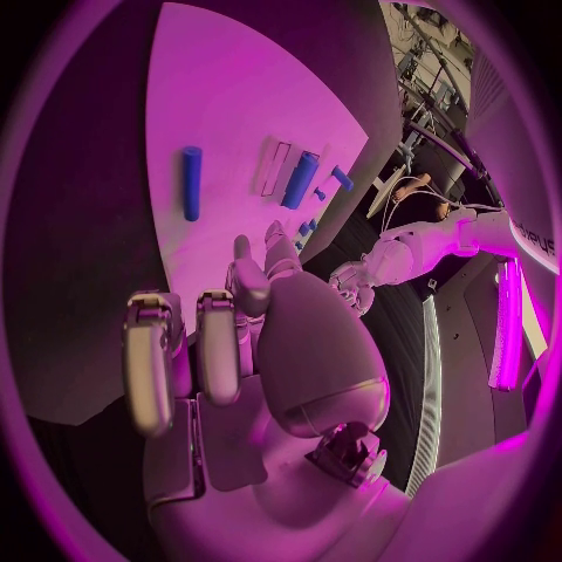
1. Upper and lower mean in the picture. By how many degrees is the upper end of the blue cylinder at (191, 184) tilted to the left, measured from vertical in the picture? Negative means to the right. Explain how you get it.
Ends: upper (193, 146); lower (191, 221)
Result: -2
